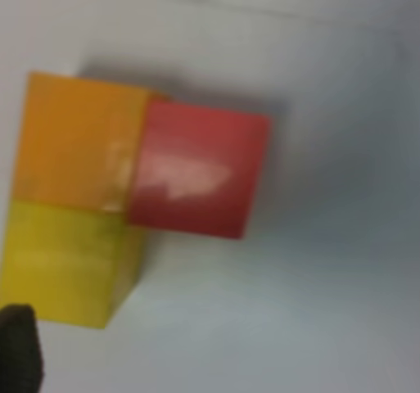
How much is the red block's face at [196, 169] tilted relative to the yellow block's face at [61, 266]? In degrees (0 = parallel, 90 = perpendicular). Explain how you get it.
Normal (right, down, forward): x=-0.04, y=0.11, z=-0.99
Other normal: x=-0.07, y=0.08, z=-0.99
Result: 3°.
